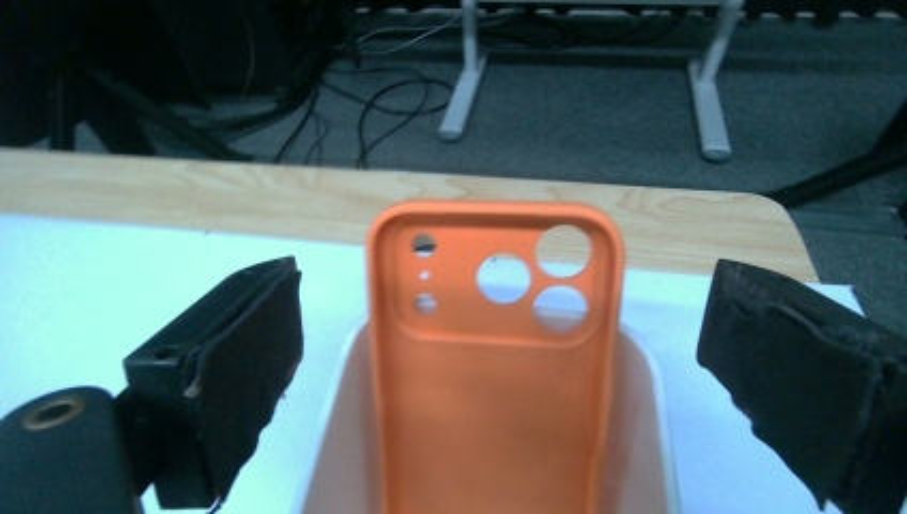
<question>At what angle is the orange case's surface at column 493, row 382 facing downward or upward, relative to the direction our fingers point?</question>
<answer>Upward by 6°.</answer>
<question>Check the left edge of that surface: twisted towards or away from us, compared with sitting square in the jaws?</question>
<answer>Away from us.</answer>
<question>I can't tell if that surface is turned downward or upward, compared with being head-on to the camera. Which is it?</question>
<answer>Downward.</answer>
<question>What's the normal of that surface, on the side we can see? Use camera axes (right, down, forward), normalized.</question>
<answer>x=-0.16, y=0.21, z=-0.96</answer>
